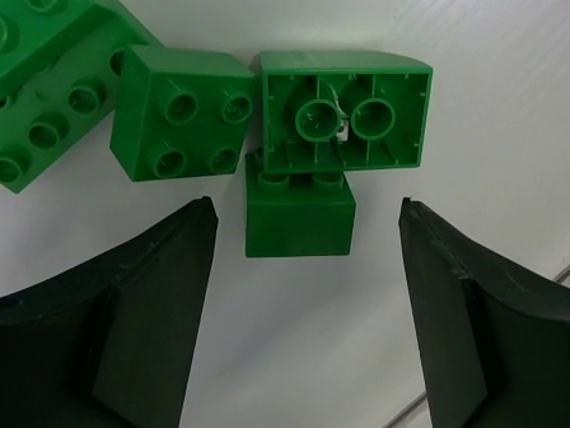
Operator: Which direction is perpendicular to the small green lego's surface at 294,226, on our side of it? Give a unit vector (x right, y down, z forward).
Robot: x=0.08, y=0.58, z=-0.81
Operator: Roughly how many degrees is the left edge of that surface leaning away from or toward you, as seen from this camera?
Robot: 7 deg toward
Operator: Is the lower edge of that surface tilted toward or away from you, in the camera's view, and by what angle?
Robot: 37 deg away
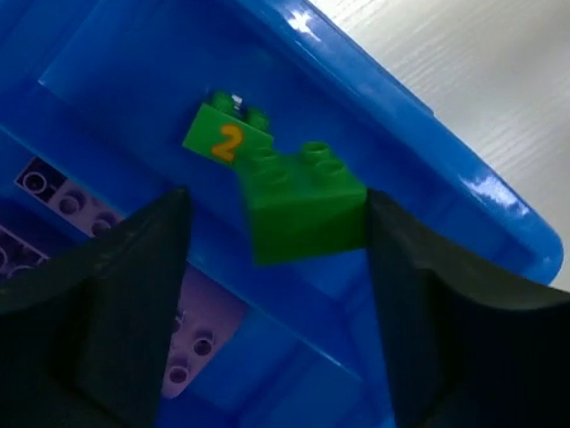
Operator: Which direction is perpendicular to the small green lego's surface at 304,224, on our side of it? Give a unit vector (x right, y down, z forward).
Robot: x=0.02, y=0.45, z=-0.89
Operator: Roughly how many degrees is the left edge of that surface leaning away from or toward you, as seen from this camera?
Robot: 3 deg toward
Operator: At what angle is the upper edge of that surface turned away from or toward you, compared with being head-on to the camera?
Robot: 28 deg toward
